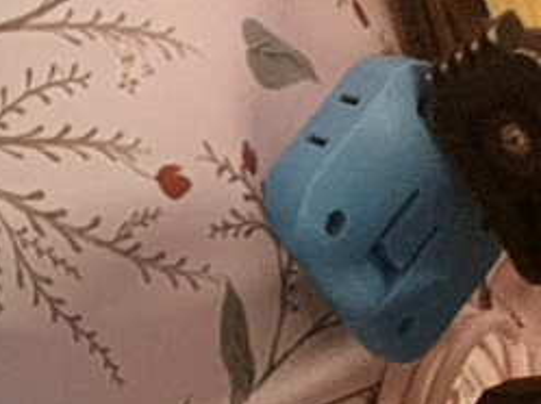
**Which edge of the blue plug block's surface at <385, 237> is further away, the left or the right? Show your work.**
Normal (right, down, forward): [0.45, 0.31, -0.84]
Result: the right edge

